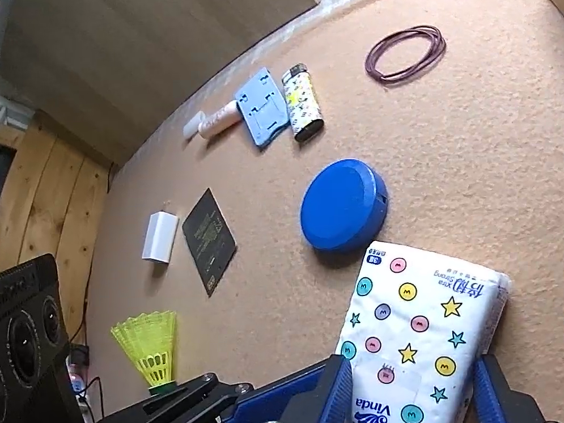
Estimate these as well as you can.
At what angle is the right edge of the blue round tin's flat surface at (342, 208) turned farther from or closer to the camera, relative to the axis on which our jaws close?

26° closer to the camera

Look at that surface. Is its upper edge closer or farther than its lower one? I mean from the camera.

Farther

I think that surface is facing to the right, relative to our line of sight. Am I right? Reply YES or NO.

NO

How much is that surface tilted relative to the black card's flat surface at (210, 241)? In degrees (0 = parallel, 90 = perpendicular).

2°

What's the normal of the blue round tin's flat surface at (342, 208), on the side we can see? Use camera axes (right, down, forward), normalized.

(-0.72, -0.31, -0.62)

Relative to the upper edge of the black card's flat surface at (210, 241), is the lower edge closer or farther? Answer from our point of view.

Closer

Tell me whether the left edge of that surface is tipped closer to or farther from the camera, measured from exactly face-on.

Farther from the camera

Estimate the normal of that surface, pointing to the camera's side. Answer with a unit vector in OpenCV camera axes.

(-0.73, -0.33, -0.60)

